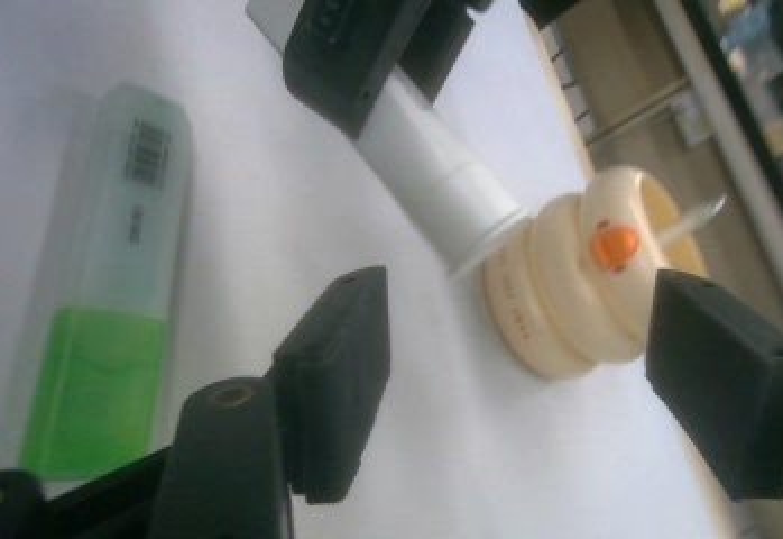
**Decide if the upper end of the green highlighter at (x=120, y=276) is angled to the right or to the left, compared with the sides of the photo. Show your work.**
Ends: upper (x=151, y=91); lower (x=87, y=475)
Result: right

